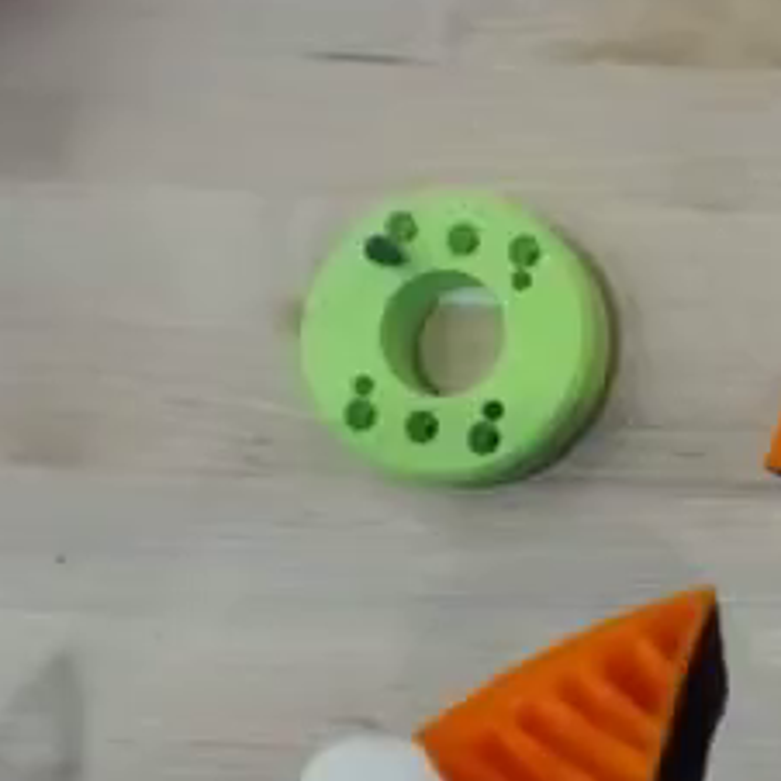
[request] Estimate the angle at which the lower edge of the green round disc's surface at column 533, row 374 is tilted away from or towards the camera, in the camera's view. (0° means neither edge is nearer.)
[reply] towards by 11°
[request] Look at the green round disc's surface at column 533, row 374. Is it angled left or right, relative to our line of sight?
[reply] left
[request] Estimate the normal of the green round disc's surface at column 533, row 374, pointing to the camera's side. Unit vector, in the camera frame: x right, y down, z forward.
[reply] x=-0.46, y=-0.17, z=-0.87
